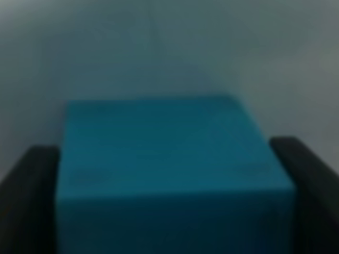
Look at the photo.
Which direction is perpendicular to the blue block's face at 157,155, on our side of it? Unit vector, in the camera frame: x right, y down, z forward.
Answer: (0.00, -0.90, -0.45)
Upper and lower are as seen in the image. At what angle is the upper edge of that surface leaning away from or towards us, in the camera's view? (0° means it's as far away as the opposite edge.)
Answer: 61° away from us
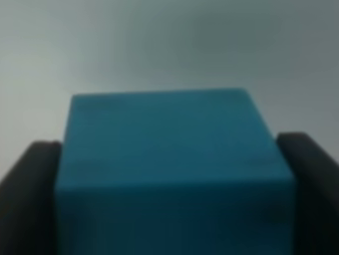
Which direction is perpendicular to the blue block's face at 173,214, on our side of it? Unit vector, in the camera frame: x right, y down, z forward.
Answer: (0.10, 0.36, -0.93)
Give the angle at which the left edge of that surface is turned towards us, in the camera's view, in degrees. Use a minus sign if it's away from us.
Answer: 7
